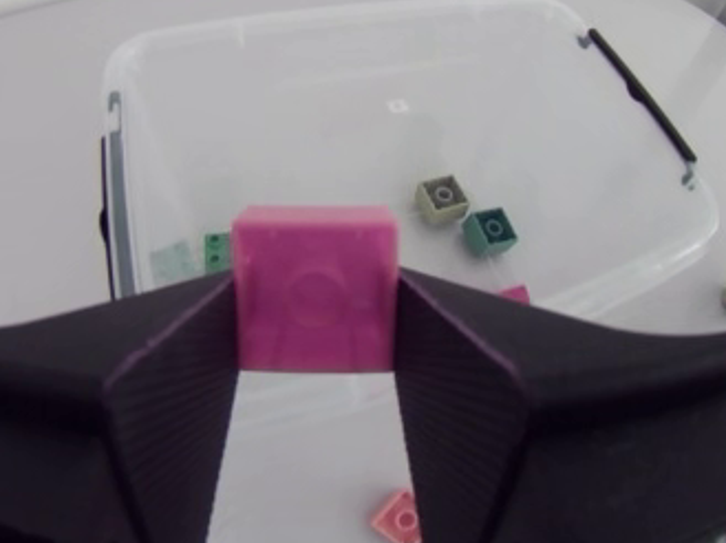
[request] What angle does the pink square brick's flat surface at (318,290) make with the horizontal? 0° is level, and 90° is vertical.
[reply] 38 degrees
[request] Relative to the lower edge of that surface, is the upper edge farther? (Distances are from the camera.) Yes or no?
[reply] no
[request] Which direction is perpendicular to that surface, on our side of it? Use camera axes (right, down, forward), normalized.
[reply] [0.06, 0.23, -0.97]
